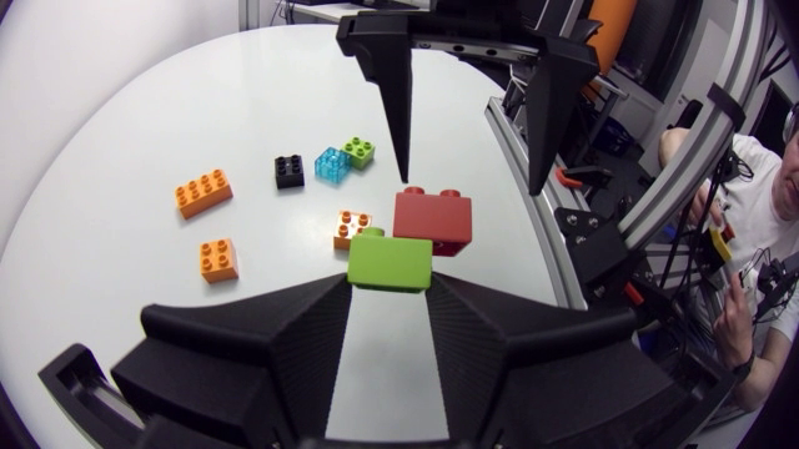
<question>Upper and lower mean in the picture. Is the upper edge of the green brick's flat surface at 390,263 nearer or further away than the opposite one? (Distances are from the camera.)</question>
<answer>further away</answer>
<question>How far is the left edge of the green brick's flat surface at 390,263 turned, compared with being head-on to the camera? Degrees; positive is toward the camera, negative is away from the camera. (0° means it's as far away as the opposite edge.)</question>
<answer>1</answer>
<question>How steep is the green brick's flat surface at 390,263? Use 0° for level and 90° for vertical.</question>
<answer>23 degrees</answer>
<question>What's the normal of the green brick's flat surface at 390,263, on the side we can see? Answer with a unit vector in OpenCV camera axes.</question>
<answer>x=0.05, y=-0.28, z=-0.96</answer>
